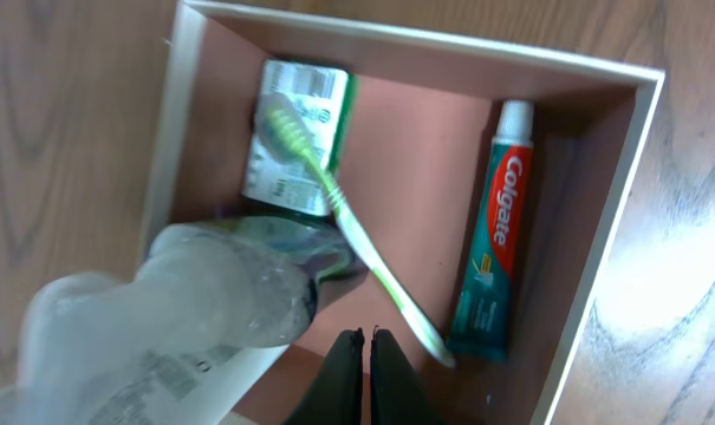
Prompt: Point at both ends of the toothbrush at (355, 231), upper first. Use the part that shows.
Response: (263, 96) and (449, 369)

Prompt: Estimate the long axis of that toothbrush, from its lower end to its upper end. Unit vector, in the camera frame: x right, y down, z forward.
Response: x=-0.56, y=-0.82, z=-0.09

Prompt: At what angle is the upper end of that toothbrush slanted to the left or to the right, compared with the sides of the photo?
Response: 34° left.

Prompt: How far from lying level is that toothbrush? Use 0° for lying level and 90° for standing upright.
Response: 11°.

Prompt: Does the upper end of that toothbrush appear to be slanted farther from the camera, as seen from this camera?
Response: No.

